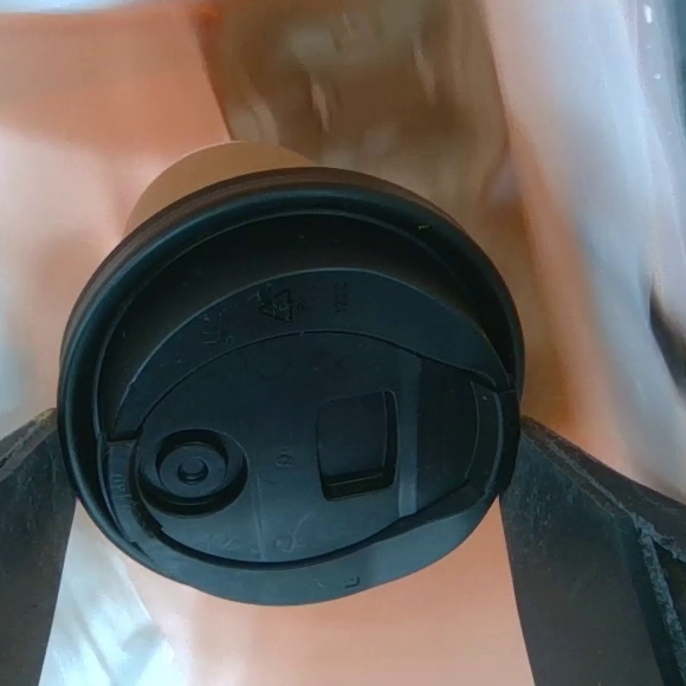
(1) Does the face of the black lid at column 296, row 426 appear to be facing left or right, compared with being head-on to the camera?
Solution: right
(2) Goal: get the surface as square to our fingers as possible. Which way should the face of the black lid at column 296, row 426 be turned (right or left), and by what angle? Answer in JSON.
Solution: {"turn": "left", "degrees": 8}
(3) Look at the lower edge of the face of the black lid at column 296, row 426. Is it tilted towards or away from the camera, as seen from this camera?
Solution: away
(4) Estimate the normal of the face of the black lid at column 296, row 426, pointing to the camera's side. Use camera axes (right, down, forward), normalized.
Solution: (0.17, 0.42, -0.89)
